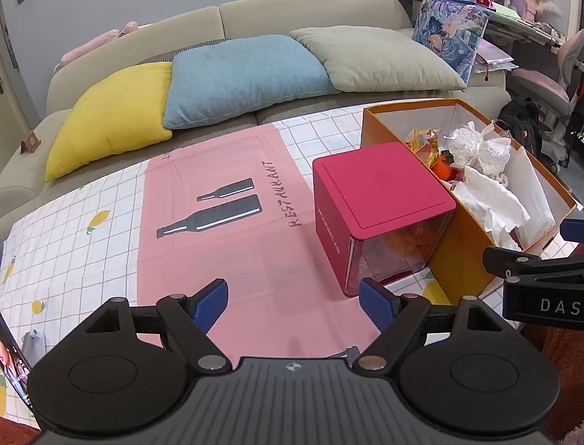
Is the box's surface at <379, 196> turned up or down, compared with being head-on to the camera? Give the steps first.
Normal (right, down, forward): (-0.08, -0.63, -0.78)
Result: up
